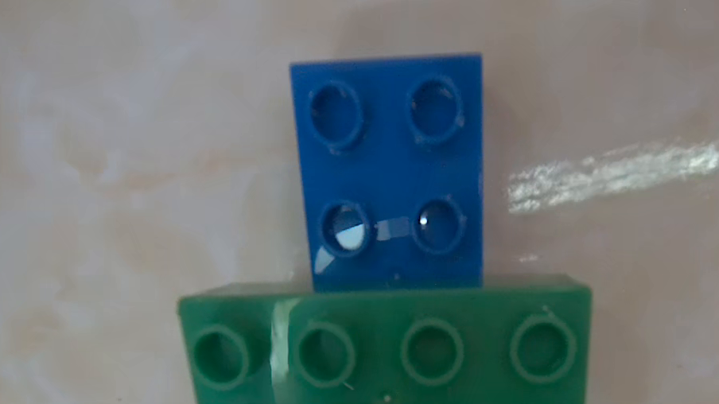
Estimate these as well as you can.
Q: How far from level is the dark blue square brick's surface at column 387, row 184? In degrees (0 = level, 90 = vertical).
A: 3°
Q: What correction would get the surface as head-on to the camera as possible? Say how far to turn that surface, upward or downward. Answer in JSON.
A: {"turn": "down", "degrees": 6}
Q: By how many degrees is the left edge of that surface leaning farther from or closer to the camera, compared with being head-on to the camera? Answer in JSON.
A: {"direction": "farther", "degrees": 6}
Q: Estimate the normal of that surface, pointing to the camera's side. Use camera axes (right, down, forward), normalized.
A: x=-0.15, y=-0.08, z=-0.98
